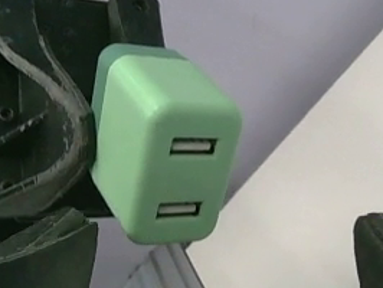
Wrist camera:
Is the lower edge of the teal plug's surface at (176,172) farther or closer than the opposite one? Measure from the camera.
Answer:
farther
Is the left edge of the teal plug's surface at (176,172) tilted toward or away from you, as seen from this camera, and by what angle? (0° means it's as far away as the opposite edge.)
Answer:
toward by 22°
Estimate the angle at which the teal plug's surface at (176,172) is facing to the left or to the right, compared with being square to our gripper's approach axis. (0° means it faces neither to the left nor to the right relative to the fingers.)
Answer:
right by 25°
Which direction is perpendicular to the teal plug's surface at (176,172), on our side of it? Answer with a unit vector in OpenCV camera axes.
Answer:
[0.34, 0.44, -0.83]
